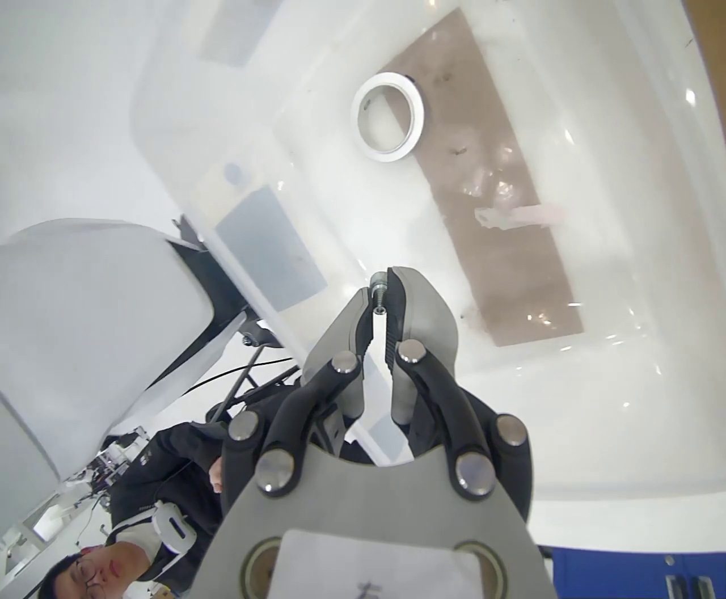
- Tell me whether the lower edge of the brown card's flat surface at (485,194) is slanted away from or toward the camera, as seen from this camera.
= Away from the camera
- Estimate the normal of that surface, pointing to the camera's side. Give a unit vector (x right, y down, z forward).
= (-0.41, 0.47, -0.78)
